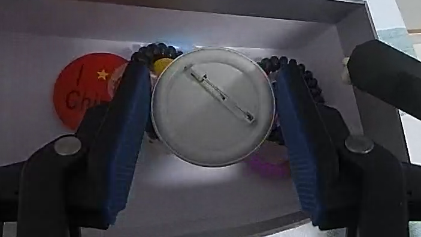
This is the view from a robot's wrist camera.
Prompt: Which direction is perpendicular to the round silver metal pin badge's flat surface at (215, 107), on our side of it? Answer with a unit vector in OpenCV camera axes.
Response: x=-0.01, y=-0.11, z=-0.99

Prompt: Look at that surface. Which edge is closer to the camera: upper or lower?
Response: the lower edge

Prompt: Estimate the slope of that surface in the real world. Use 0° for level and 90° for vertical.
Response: 26°

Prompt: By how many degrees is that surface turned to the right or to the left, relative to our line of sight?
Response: 0°

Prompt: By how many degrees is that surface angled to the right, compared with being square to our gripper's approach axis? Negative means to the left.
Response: -2

